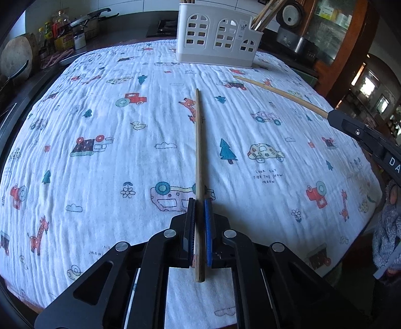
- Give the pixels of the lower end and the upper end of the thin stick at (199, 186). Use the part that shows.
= (200, 282) and (198, 88)
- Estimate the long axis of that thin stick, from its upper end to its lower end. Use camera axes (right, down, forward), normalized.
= (0.01, 0.83, -0.56)
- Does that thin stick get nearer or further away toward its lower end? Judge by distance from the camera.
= nearer
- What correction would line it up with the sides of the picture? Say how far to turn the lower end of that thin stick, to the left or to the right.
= turn it to the left by 1°
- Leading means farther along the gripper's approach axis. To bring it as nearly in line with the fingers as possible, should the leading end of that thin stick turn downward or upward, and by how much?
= turn it downward by 41°
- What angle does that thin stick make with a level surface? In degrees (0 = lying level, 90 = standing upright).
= 1°
